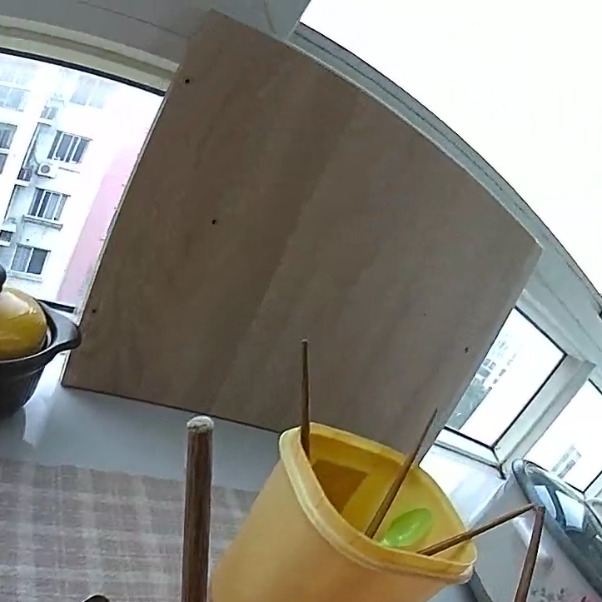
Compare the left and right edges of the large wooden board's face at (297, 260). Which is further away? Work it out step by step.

Normal (right, down, forward): (0.46, 0.31, -0.83)
Result: right

